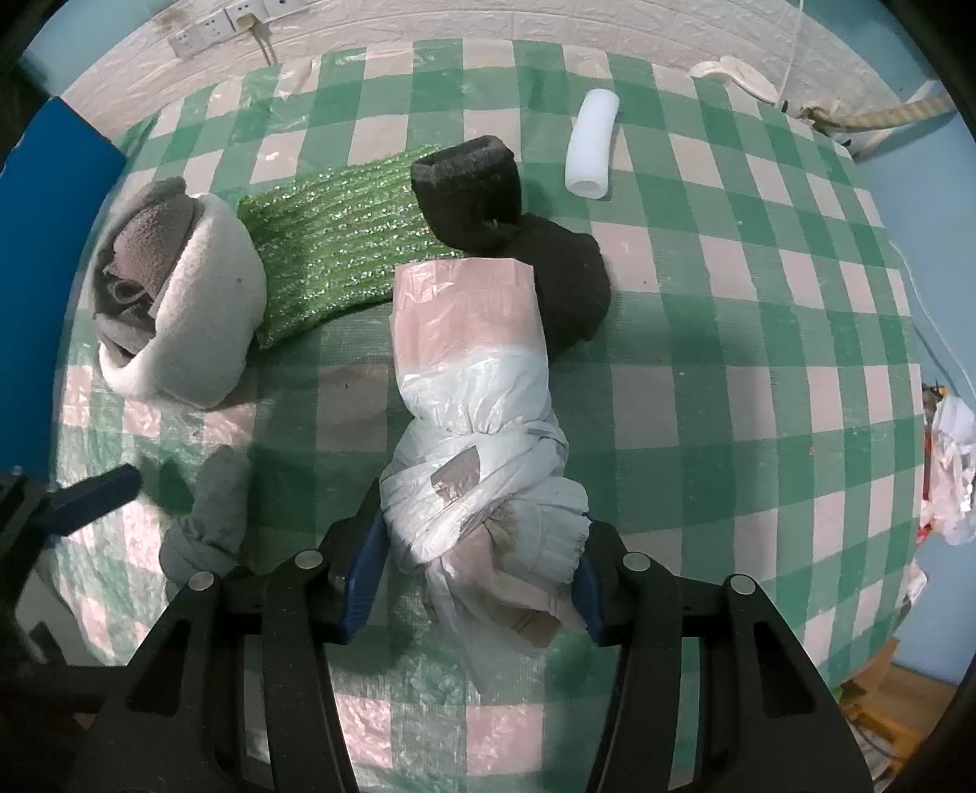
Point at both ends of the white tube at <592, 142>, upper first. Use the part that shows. <601, 88> and <581, 196>
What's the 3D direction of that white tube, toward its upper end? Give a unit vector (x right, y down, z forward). x=0.26, y=-0.97, z=-0.04
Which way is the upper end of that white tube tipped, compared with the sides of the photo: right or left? Right.
